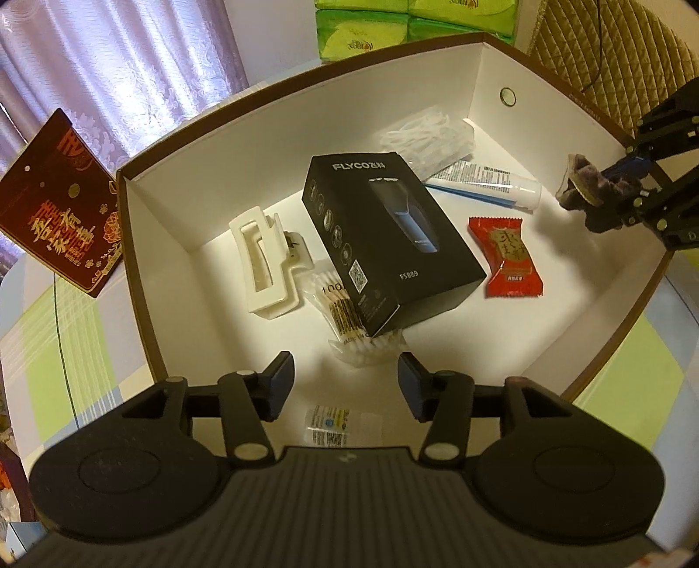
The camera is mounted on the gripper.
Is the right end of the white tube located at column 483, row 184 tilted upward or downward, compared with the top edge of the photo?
Down.
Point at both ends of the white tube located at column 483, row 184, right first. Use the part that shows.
column 540, row 198 and column 425, row 172
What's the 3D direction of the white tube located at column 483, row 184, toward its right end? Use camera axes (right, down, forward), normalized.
x=0.92, y=0.24, z=-0.30
